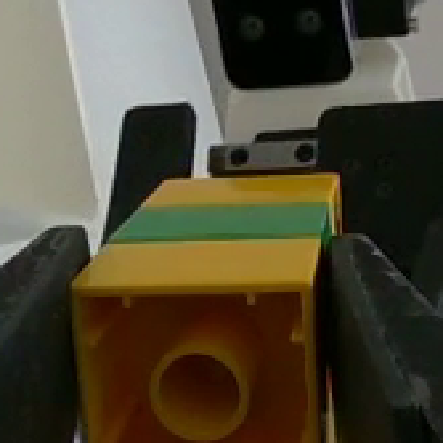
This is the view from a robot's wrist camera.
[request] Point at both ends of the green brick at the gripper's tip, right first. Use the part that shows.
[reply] (330,220) and (109,226)
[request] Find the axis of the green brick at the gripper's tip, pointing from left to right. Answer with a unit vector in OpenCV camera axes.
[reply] [0.99, -0.03, -0.13]
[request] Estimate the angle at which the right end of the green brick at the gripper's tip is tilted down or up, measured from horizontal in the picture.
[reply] up by 2 degrees
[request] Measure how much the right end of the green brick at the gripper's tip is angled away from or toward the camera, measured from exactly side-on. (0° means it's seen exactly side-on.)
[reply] toward by 8 degrees
